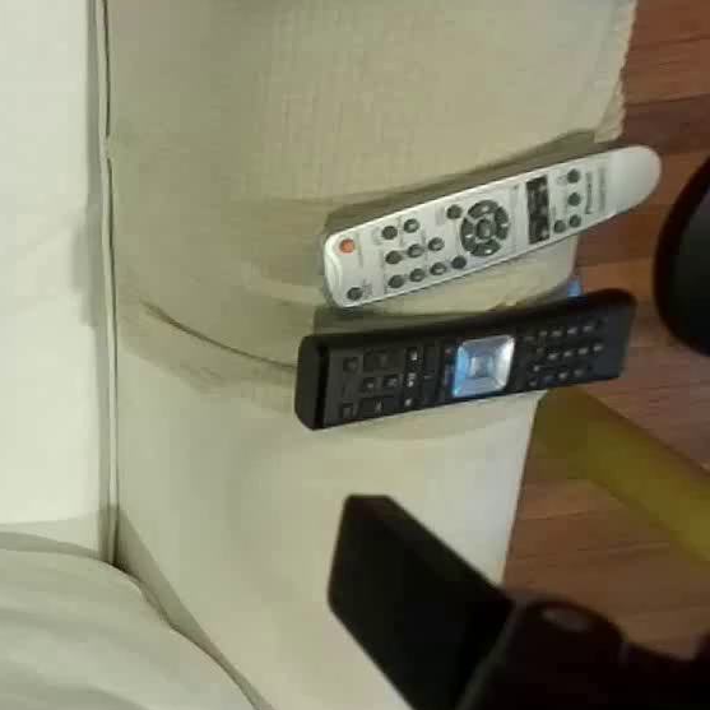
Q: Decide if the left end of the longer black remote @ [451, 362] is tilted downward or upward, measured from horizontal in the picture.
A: Downward.
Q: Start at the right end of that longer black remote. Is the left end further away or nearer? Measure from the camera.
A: Nearer.
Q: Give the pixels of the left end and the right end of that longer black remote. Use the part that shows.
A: [292, 388] and [640, 331]
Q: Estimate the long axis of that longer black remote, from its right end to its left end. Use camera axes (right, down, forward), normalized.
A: [-0.83, 0.13, -0.55]
